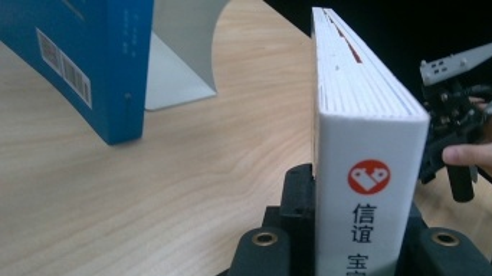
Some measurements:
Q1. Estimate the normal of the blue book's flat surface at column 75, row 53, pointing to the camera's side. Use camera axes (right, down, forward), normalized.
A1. (-0.67, 0.34, -0.66)

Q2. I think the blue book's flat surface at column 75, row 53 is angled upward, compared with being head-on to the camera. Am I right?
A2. No.

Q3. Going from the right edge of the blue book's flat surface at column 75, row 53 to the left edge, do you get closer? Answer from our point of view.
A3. No.

